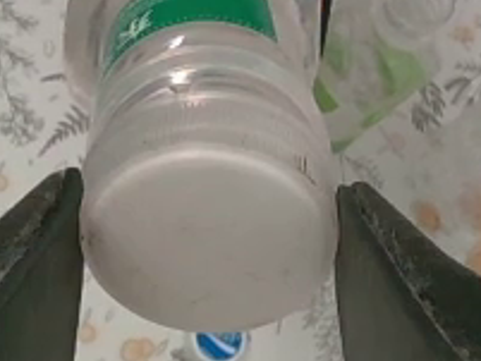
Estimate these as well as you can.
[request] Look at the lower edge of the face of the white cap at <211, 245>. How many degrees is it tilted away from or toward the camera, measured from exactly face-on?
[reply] 40° away
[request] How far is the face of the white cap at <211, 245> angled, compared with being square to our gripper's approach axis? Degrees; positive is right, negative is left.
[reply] 0
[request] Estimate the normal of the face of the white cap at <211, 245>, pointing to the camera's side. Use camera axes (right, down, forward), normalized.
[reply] (0.01, 0.59, -0.81)
